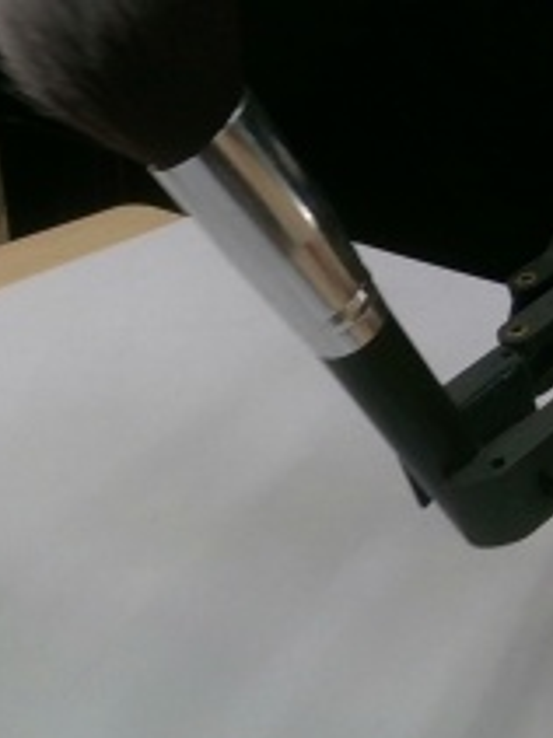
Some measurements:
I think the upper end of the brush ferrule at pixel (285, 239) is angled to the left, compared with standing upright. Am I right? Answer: yes
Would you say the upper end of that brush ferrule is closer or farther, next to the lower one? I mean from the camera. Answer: closer
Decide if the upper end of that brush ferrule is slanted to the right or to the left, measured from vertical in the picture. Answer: left
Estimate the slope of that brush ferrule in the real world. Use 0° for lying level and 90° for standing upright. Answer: 51 degrees
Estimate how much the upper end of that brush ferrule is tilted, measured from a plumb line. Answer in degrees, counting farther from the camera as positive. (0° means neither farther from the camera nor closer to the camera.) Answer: -11
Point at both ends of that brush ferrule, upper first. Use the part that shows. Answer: (206, 128) and (361, 346)
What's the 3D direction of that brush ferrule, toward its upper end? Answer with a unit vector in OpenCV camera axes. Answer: x=-0.54, y=-0.67, z=-0.51
